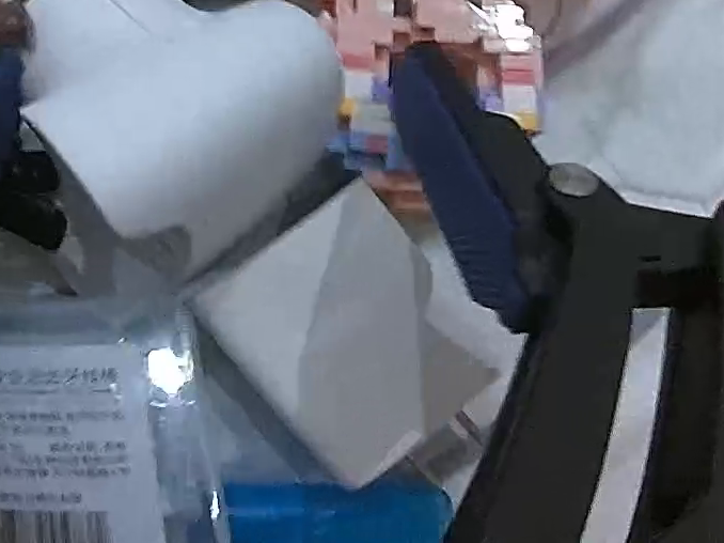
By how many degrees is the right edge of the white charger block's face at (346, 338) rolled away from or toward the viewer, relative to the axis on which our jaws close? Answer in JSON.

{"direction": "away", "degrees": 1}

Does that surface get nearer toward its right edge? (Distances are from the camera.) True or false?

False

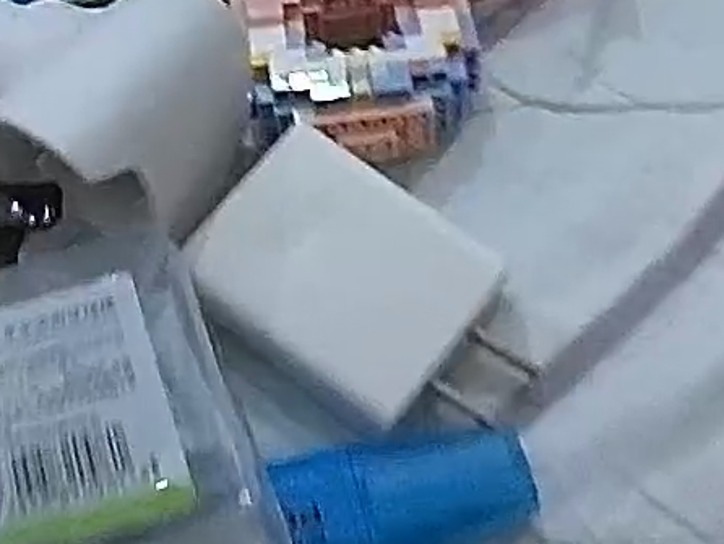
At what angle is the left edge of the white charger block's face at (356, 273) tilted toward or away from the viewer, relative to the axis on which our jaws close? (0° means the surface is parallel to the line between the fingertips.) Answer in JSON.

{"direction": "none", "degrees": 0}

